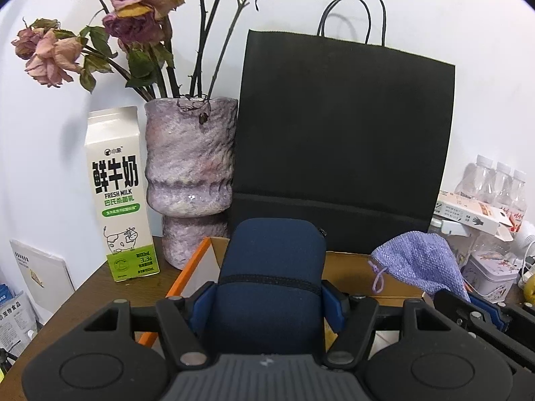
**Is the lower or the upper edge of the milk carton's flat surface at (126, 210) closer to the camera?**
upper

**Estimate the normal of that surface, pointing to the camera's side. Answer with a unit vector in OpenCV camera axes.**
x=0.52, y=0.31, z=-0.80

